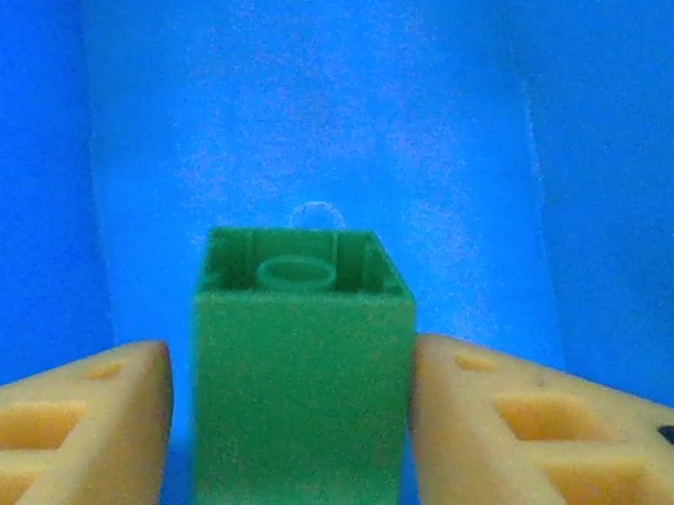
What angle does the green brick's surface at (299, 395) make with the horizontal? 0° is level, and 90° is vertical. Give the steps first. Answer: Normal (right, down, forward): x=0.12, y=0.34, z=-0.93
Up: x=0.00, y=0.11, z=-0.99
Result: 15 degrees.
